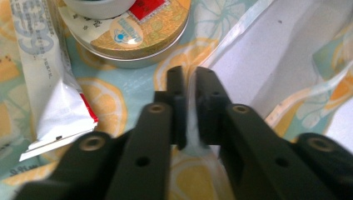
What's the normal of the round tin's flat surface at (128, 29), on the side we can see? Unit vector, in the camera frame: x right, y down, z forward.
[0.08, -0.21, -0.97]
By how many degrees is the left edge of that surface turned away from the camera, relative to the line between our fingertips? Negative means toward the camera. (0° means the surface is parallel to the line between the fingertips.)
-4
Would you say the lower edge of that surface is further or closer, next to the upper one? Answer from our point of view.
closer
